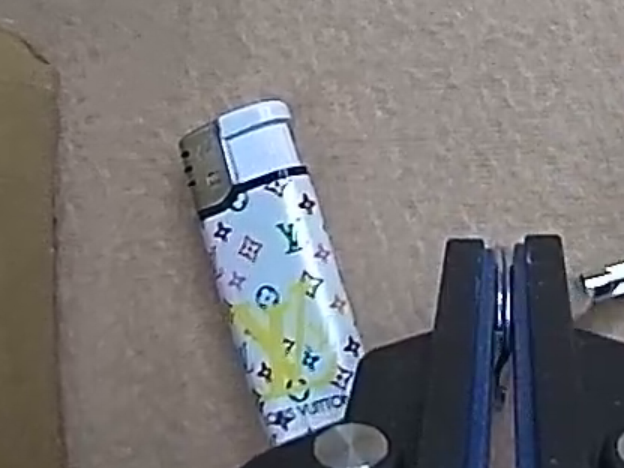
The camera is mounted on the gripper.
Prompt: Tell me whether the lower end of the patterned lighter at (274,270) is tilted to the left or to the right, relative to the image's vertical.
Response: To the right.

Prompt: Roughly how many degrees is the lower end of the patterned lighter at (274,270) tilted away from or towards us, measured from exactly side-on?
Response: Towards us by 6 degrees.

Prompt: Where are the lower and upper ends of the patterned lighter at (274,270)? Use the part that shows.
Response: (327,428) and (227,109)

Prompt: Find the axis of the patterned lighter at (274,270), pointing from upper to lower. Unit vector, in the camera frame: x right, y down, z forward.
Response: (0.29, 0.95, -0.12)

